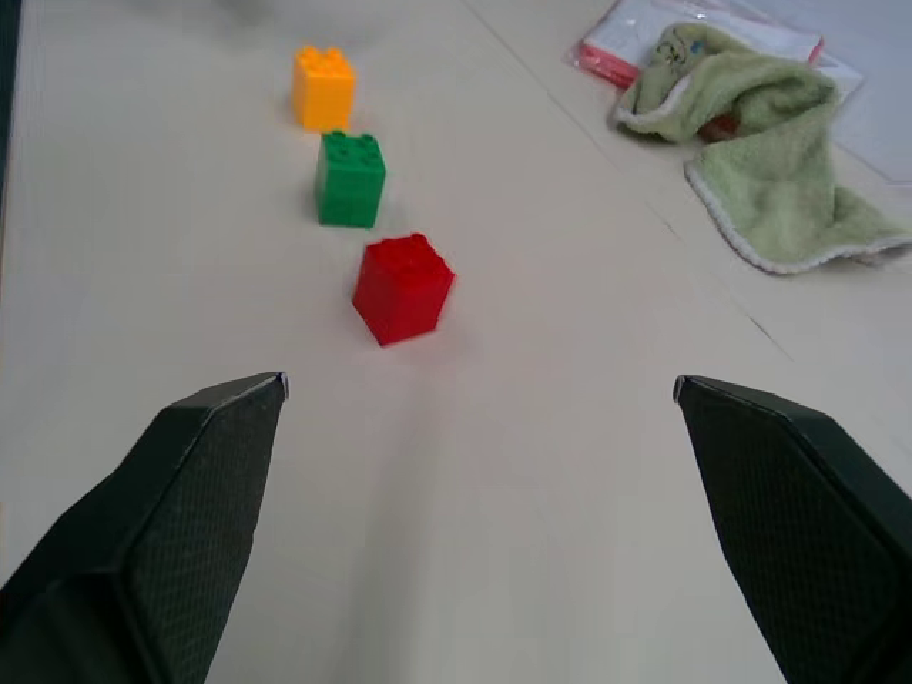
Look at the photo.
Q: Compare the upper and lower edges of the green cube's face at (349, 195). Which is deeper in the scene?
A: lower
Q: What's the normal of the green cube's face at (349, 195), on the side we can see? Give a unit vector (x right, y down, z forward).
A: x=0.19, y=0.77, z=-0.61
